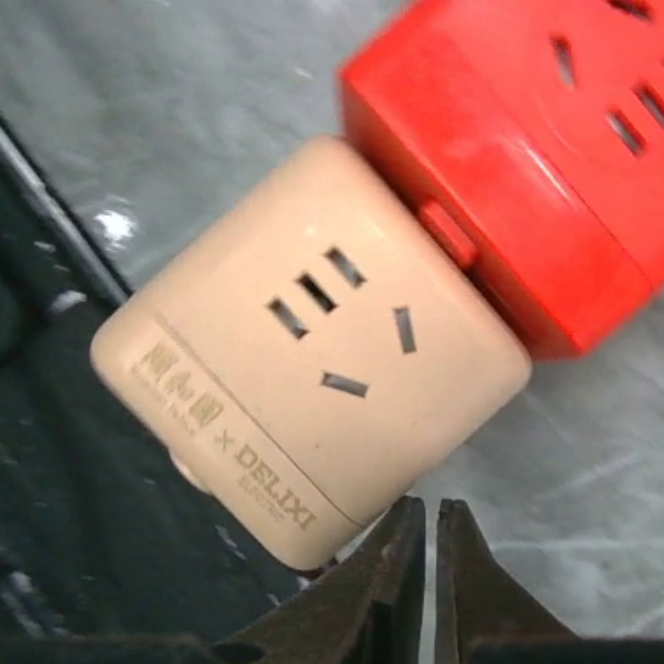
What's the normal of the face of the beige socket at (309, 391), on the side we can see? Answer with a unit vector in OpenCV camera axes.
x=-0.09, y=0.01, z=-1.00
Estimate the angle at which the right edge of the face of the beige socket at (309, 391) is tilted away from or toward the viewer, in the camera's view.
Toward the viewer by 7 deg.
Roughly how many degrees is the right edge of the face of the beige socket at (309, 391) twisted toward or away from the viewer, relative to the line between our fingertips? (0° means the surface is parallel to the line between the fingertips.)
Away from the viewer by 5 deg.
